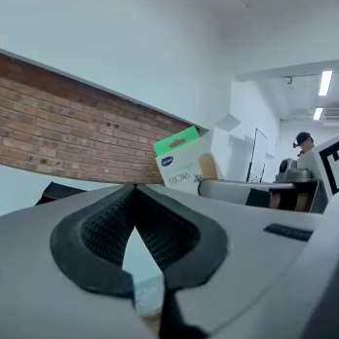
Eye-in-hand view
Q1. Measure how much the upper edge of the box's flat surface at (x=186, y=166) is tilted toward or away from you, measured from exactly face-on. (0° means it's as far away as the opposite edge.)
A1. Away by 6°.

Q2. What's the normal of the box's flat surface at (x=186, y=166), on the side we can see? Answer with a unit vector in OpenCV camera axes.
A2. x=-0.09, y=-0.09, z=-0.99

